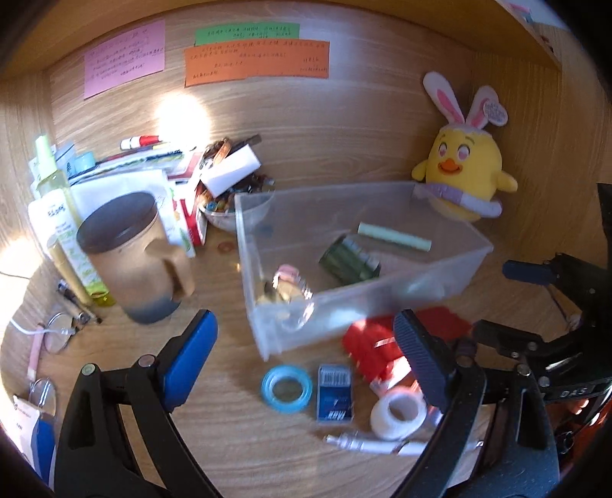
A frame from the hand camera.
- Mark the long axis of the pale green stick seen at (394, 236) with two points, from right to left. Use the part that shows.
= (431, 246) and (358, 227)
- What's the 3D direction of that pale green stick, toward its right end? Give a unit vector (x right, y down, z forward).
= x=0.94, y=0.25, z=-0.25
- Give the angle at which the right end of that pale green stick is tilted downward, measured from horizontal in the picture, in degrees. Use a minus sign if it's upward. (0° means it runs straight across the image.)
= 15
